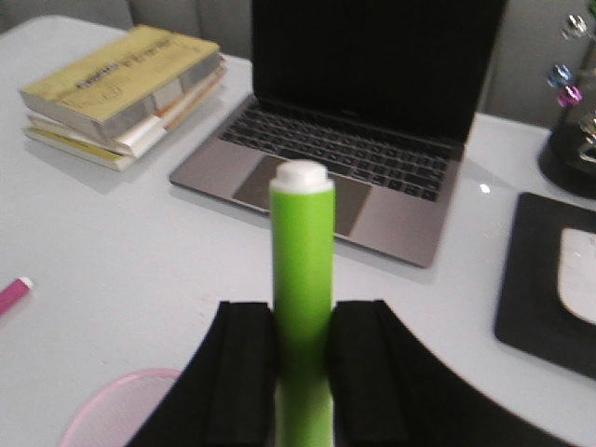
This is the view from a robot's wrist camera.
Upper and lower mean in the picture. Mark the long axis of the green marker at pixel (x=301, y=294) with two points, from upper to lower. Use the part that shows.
(x=300, y=160) and (x=302, y=446)

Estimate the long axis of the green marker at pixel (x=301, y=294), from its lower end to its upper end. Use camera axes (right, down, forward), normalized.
x=-0.01, y=-0.94, z=-0.33

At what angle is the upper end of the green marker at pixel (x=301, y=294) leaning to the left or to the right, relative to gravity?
to the left by 1°

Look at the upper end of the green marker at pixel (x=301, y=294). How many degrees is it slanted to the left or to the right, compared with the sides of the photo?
0°

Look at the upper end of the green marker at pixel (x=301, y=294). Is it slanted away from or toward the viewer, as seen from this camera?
toward the viewer

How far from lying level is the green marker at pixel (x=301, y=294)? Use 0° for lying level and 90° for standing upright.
63°

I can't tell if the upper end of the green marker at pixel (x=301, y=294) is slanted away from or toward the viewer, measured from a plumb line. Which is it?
away from the viewer

